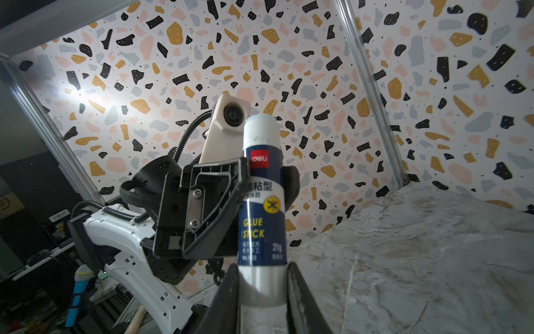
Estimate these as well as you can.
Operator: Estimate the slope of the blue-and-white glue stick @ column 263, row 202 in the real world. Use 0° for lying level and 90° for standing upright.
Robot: 50°.
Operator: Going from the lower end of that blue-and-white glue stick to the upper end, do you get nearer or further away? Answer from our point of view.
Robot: Further away.
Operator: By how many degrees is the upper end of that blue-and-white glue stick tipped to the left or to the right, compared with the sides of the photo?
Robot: 0°.
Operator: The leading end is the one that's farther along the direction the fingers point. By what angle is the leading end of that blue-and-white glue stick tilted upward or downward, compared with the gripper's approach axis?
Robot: Up by 44°.
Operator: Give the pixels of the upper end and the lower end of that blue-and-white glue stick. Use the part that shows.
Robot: column 263, row 114 and column 262, row 306
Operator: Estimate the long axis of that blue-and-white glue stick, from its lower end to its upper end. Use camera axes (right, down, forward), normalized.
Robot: (0.00, -0.95, 0.32)
